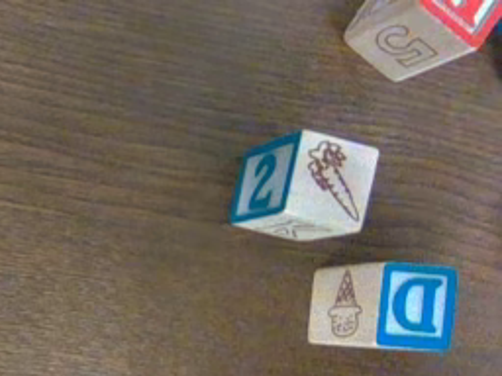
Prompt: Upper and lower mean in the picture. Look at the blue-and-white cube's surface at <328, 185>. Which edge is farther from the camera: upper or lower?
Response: The upper edge.

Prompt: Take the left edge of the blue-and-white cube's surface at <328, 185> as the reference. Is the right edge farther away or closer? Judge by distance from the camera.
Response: Farther away.

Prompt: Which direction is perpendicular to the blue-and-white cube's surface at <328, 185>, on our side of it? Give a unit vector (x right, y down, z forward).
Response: (0.58, -0.15, -0.80)

